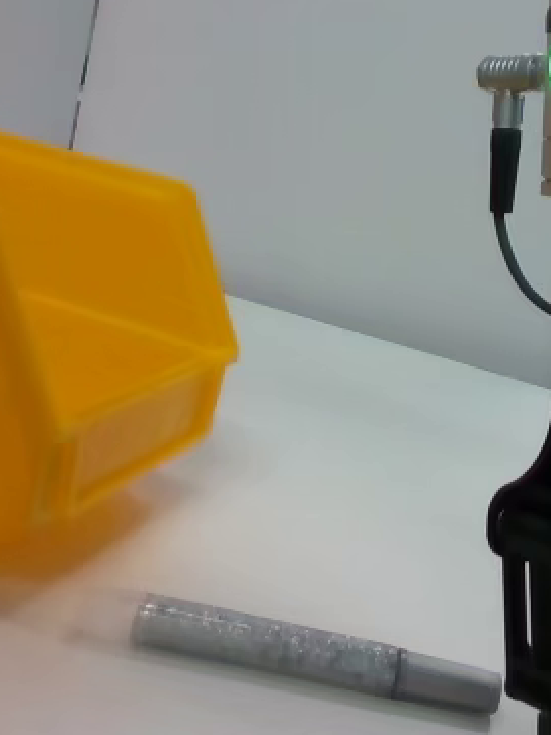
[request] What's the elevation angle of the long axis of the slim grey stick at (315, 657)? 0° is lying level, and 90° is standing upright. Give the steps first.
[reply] Ends: left (132, 617); right (501, 699)
Axis, right to left (right, down, forward): x=-0.98, y=-0.22, z=0.00
Up: x=0.21, y=-0.94, z=-0.28
Result: 0°
